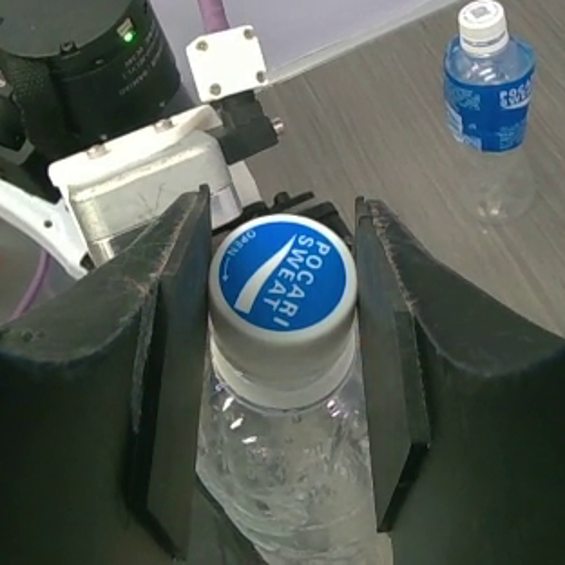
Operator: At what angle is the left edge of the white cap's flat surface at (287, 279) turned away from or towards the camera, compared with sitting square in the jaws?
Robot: 2 deg towards the camera.
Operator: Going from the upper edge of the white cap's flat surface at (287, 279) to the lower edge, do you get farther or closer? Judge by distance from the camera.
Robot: Closer.
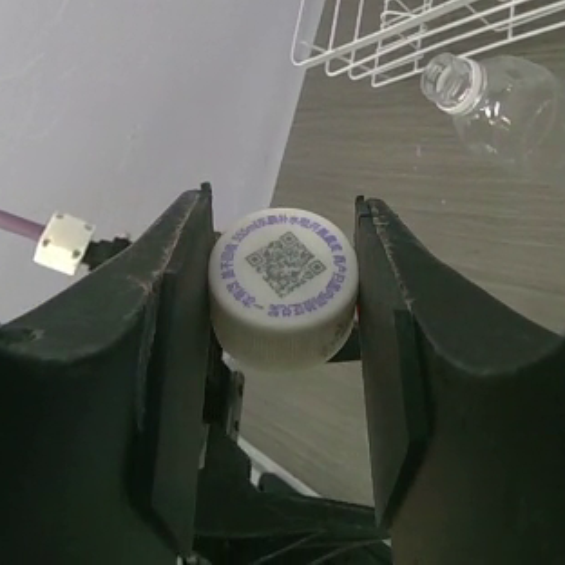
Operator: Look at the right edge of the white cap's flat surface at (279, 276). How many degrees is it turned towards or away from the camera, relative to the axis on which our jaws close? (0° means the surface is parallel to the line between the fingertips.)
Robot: 2 deg away from the camera.
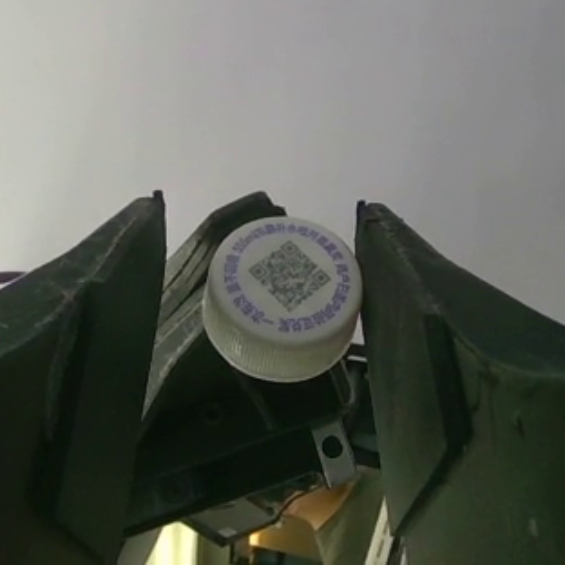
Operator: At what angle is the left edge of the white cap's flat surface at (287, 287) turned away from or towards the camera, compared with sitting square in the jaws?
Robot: 3 deg away from the camera.
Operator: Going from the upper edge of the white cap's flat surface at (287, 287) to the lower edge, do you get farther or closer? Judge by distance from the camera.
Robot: Closer.
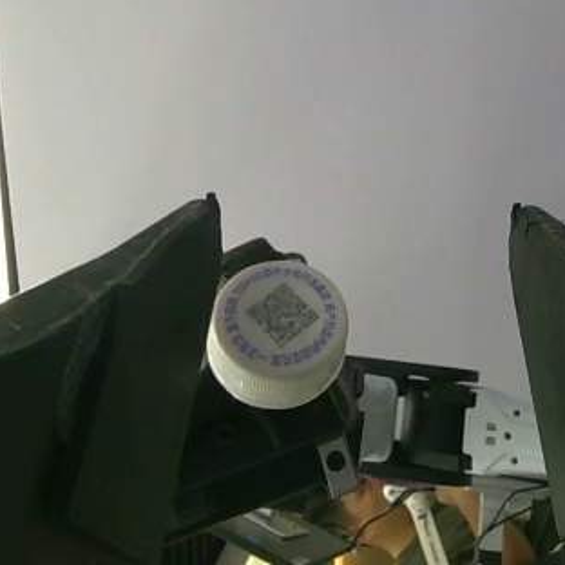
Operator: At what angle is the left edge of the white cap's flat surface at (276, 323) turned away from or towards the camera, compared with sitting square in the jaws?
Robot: 9 deg towards the camera.
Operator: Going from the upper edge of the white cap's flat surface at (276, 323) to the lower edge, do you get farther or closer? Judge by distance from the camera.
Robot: Closer.
